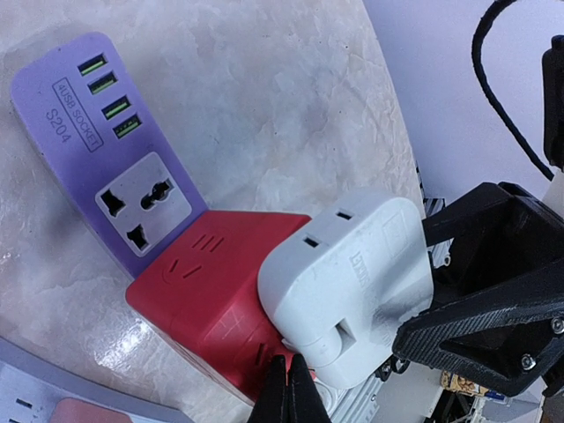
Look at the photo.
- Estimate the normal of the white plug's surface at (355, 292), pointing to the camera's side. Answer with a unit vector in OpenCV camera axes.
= [0.44, 0.23, -0.87]
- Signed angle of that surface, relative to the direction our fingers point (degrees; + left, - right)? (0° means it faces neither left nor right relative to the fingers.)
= -26
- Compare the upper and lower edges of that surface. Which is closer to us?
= Upper.
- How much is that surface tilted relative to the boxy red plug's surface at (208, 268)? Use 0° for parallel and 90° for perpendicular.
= 86 degrees.
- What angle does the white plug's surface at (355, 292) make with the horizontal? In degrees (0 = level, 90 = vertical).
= 21 degrees.
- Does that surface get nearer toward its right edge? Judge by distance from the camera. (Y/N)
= N
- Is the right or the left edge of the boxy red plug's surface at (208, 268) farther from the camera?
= Left.
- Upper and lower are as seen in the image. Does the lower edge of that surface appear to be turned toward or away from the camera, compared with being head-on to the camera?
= Toward.
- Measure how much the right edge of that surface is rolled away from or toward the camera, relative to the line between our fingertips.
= Toward by 22 degrees.
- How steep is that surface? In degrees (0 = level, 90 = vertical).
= 88 degrees.
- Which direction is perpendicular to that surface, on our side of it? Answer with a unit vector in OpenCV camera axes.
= [-0.39, -0.78, -0.48]
